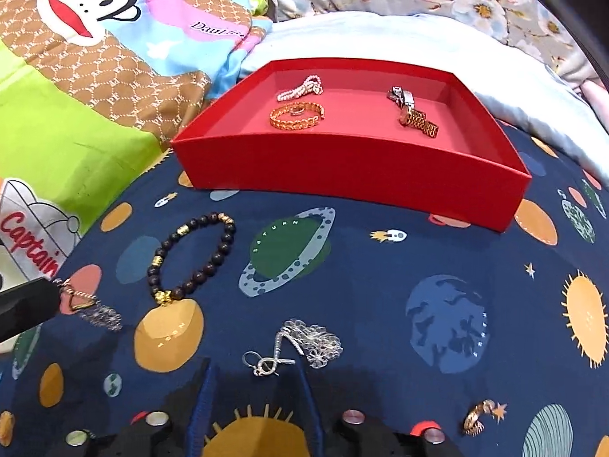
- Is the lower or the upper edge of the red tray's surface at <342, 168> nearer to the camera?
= Upper.
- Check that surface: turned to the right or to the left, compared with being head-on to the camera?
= Left.
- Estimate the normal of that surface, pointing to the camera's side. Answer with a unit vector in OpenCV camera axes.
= (-0.25, 0.74, -0.62)
